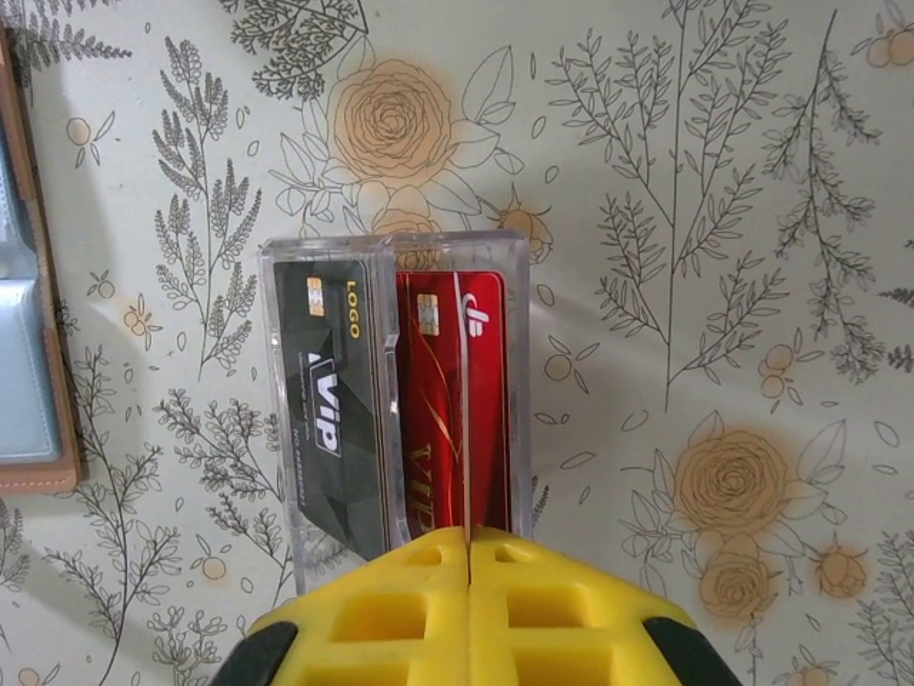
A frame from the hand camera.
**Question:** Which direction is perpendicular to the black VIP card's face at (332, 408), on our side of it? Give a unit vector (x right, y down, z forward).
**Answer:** [-0.73, 0.15, -0.67]

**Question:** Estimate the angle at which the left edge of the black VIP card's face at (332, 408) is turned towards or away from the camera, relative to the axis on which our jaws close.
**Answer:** 47° away

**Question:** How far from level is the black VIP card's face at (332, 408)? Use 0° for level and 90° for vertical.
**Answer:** 46°

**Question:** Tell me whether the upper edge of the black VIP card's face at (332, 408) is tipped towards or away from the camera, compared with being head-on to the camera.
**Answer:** towards

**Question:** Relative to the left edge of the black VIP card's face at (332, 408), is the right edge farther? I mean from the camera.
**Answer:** no

